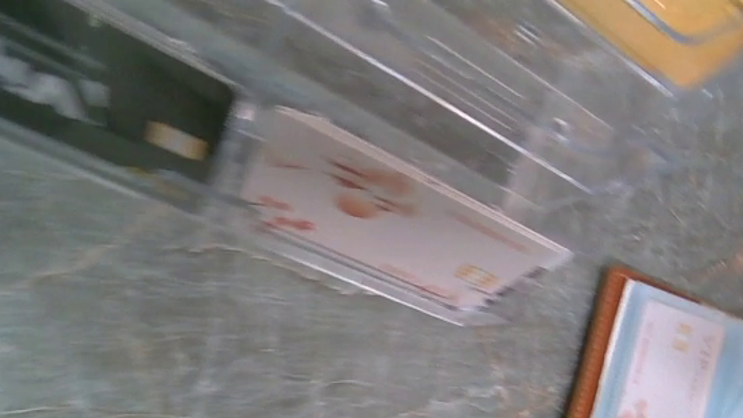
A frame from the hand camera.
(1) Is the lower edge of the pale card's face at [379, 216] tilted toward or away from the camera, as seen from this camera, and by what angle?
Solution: Away from the camera by 53°.
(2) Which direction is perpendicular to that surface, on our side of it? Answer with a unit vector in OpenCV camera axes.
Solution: (-0.19, 0.77, -0.60)
